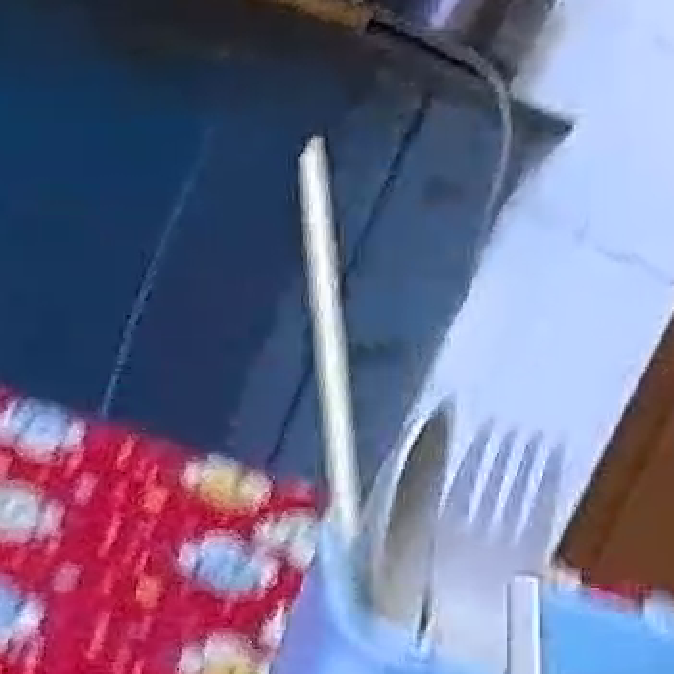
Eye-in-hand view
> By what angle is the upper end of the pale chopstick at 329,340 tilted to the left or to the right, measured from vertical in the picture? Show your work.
Ends: upper 312,137; lower 350,544
Result: 5 degrees left
